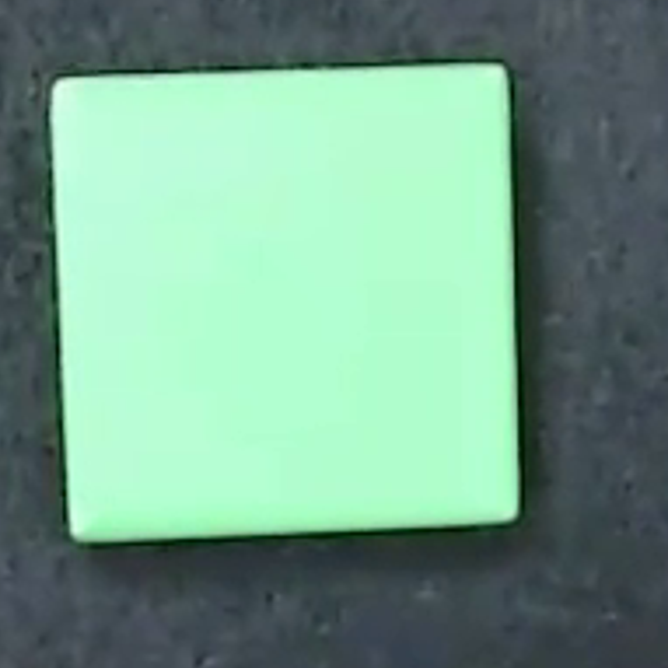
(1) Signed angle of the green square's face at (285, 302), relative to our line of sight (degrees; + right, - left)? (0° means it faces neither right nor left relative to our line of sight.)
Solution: 7
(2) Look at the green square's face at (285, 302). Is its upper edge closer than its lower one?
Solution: nope
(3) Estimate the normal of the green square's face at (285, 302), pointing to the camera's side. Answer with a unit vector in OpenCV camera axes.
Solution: x=0.14, y=-0.16, z=-0.98
